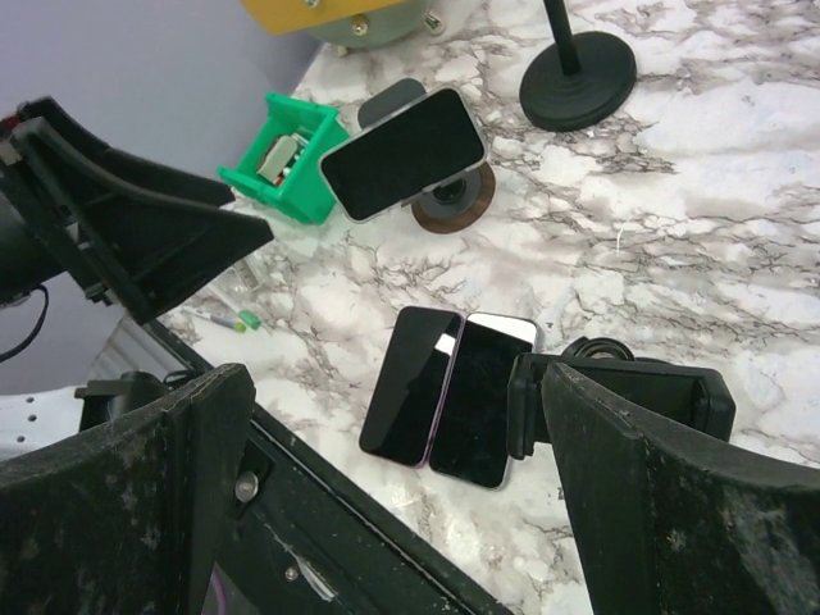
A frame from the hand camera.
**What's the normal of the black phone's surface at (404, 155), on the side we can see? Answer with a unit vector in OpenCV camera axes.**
[-0.16, 0.50, -0.85]

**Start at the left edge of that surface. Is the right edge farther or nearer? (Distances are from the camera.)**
Nearer.

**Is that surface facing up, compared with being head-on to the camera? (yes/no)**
No.

